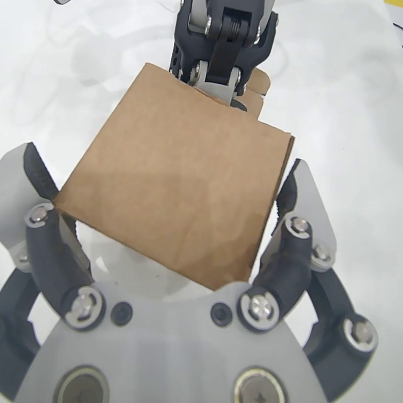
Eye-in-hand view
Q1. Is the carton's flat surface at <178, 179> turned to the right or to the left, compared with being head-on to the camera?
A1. right

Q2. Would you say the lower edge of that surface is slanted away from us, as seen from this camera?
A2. no

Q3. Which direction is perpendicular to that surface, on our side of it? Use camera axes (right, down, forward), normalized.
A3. x=0.23, y=-0.11, z=-0.97

